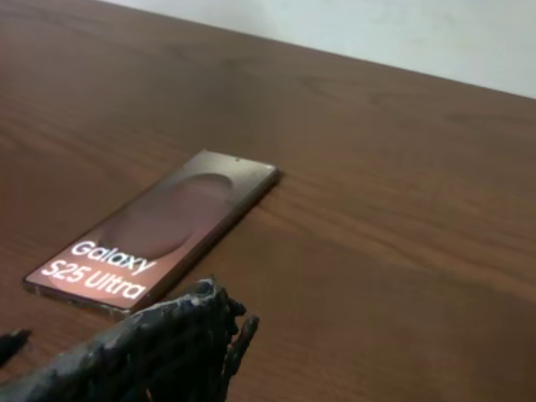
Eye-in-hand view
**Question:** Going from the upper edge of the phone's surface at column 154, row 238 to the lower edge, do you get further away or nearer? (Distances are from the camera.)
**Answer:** Nearer

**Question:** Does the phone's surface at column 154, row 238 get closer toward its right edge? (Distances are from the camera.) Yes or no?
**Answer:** Yes

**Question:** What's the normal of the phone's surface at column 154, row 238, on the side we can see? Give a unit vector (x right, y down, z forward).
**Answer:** [-0.11, -0.79, -0.60]

